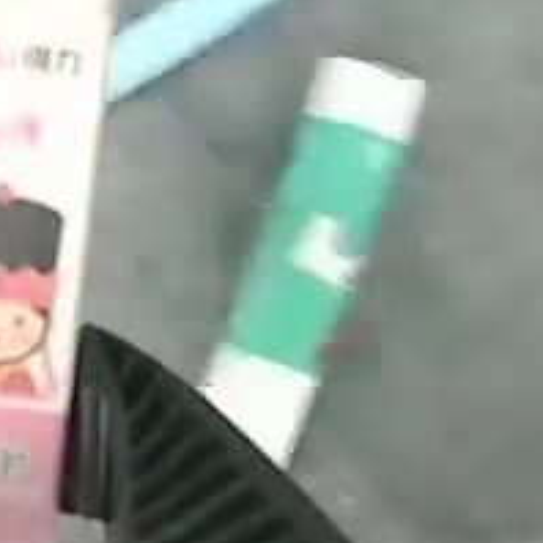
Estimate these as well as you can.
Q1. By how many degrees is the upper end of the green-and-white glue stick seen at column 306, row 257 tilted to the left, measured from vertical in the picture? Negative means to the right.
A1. -19

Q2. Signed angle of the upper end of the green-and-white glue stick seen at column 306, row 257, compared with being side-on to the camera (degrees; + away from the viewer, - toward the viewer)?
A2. 1

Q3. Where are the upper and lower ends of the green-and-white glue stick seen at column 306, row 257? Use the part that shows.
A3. column 373, row 64 and column 239, row 450

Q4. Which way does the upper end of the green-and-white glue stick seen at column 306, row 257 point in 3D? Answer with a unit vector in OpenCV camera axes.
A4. [0.33, -0.94, 0.00]

